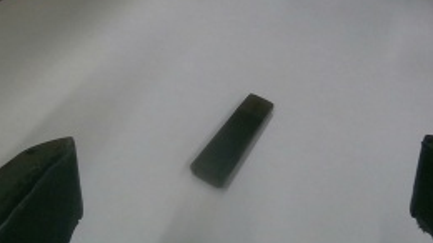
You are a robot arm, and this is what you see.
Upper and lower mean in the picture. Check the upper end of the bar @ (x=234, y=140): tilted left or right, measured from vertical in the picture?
Right.
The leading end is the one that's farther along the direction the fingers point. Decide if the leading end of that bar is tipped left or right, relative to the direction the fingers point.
Right.
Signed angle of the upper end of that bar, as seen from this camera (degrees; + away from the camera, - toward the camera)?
35
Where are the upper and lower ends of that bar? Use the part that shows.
(x=265, y=98) and (x=202, y=181)
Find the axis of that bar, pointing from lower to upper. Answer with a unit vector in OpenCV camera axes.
[0.52, -0.63, 0.57]
